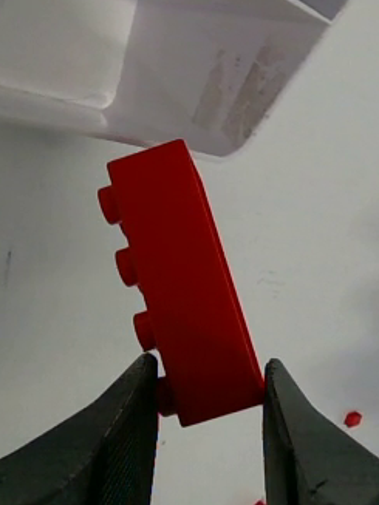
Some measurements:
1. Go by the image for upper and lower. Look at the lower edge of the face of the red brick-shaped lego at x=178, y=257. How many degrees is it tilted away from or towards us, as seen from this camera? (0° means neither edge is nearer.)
towards by 8 degrees
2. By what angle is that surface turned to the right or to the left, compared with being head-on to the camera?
left by 3 degrees
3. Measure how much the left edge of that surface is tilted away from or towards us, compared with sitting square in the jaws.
towards by 3 degrees
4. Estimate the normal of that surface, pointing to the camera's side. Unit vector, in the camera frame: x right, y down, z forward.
x=-0.03, y=-0.15, z=-0.99
